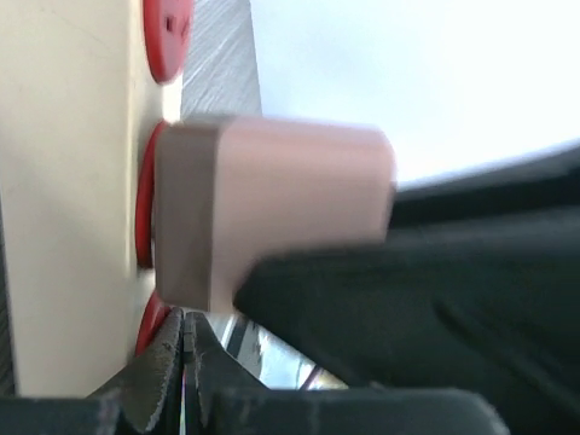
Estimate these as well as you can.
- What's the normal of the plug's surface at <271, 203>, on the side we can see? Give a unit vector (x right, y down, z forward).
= [-0.08, 0.27, -0.96]
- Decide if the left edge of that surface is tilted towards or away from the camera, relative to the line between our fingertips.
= away from the camera
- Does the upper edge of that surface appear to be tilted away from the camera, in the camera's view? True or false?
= false
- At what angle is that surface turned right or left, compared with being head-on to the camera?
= left by 7°
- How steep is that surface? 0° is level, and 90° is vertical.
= 85°
